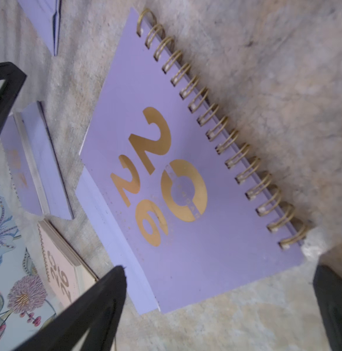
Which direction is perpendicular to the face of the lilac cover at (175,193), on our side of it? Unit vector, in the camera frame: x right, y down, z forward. [-0.73, 0.28, -0.63]
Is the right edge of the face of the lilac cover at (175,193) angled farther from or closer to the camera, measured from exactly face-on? Closer to the camera.
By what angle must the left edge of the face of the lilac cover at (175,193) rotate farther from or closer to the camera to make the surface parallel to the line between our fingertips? Turn it 33° closer to the camera.
